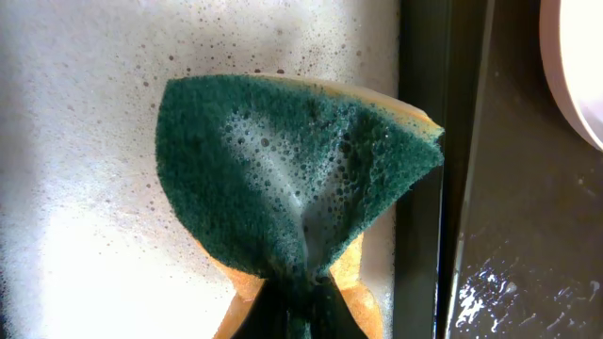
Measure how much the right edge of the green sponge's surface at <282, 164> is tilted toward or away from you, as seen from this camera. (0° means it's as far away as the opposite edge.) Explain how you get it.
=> Normal (right, down, forward): (-0.07, 0.05, -1.00)
Result: Toward me by 8°.
